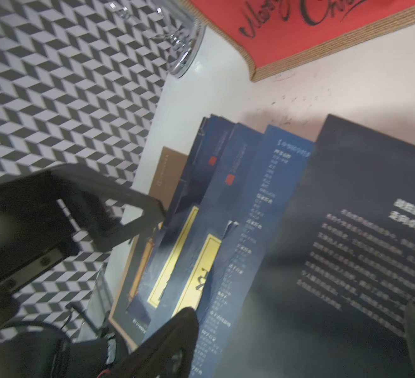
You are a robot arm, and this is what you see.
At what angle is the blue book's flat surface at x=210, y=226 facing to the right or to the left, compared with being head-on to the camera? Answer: to the left by 44 degrees
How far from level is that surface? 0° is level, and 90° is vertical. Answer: 14 degrees
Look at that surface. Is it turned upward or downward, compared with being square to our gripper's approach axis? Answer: upward
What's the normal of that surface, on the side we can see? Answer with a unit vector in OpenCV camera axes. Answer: [-0.71, -0.18, -0.69]
